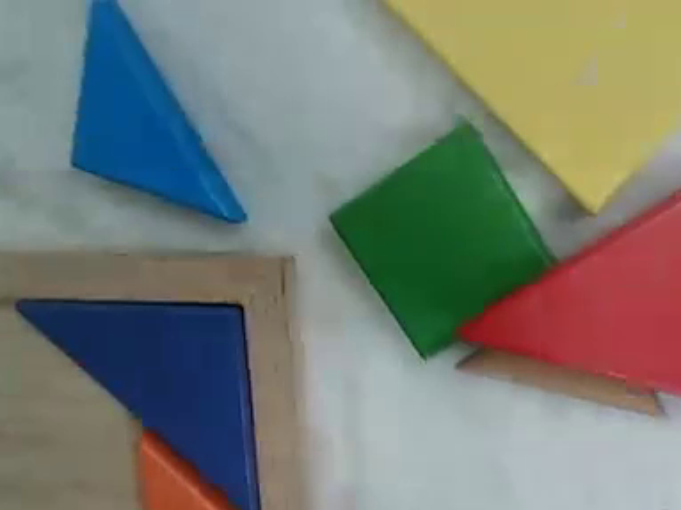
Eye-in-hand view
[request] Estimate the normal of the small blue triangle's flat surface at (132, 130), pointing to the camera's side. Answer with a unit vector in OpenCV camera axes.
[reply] [-0.32, 0.08, -0.94]
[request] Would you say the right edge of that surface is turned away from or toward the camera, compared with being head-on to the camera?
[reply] Toward.
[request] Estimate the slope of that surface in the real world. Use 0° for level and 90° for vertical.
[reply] 2 deg.
